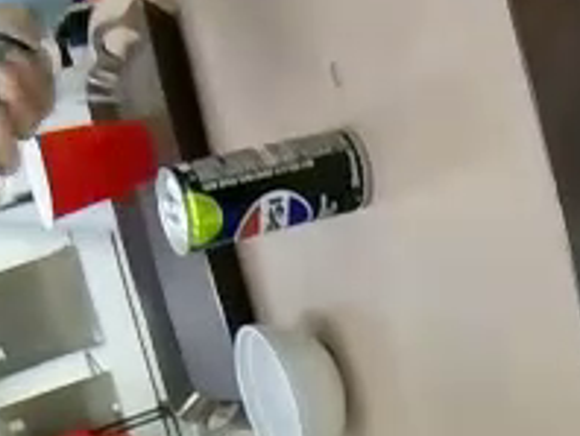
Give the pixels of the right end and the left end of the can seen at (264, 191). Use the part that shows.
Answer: (370, 169) and (160, 216)
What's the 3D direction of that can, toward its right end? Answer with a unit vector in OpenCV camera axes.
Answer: (0.91, -0.20, 0.36)
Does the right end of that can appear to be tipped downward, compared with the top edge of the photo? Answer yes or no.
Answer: no
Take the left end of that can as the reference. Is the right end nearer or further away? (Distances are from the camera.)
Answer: further away
